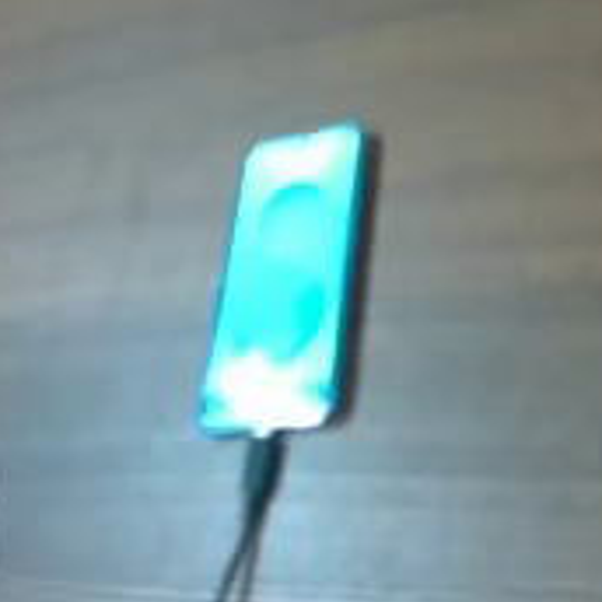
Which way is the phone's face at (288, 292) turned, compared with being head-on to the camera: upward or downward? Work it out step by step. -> Normal (right, down, forward): [-0.53, -0.38, -0.76]
Result: Up
